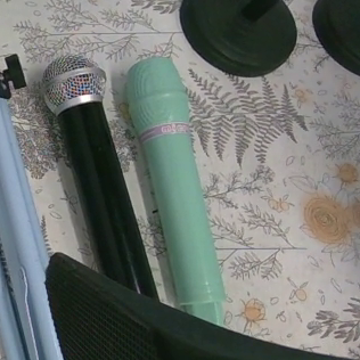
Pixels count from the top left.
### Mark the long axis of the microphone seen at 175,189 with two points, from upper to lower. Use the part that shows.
143,60 and 209,326

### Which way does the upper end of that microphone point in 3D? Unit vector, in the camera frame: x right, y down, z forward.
x=-0.22, y=-0.95, z=0.20

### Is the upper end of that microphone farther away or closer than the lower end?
farther away

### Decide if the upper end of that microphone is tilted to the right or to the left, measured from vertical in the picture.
left

